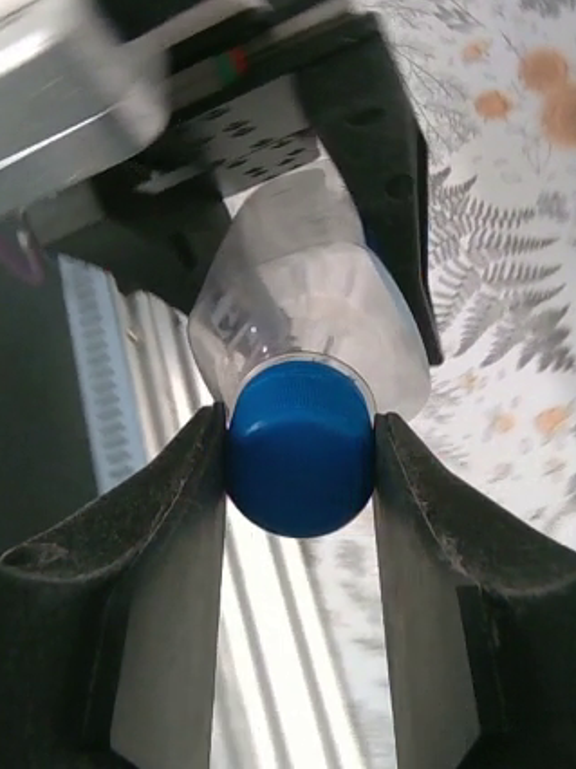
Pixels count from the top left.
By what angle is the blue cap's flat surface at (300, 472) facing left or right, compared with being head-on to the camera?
Left by 2 degrees

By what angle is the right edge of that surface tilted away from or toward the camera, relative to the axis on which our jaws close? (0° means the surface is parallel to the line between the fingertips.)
0 degrees

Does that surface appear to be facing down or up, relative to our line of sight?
Down

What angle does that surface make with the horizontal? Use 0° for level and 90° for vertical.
40 degrees

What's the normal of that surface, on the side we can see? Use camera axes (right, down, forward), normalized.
[-0.04, 0.40, -0.91]

